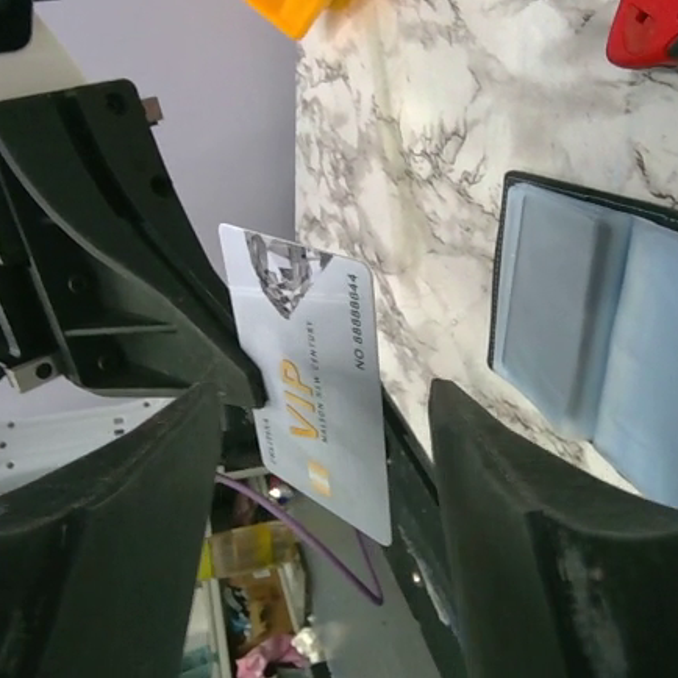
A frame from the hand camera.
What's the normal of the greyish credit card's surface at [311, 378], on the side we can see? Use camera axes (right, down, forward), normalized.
x=-0.66, y=0.44, z=-0.61
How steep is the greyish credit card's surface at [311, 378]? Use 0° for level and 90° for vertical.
32°
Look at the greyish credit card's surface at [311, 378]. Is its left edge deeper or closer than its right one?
deeper
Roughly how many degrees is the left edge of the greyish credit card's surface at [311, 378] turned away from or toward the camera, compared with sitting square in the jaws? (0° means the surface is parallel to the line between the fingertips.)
41° away from the camera
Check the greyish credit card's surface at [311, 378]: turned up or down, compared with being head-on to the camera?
down
